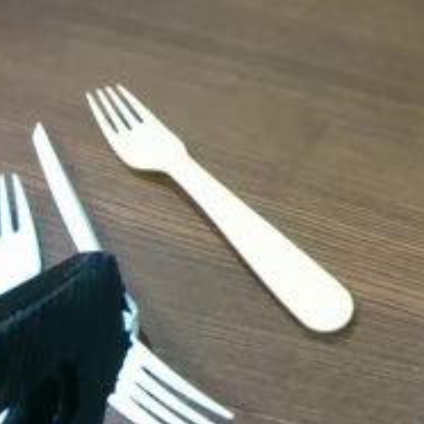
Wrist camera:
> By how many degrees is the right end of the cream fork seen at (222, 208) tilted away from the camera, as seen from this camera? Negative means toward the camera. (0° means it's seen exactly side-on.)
-34
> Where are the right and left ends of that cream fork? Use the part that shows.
(348, 321) and (91, 91)
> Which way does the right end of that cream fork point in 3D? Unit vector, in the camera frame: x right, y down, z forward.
[0.62, 0.58, -0.54]
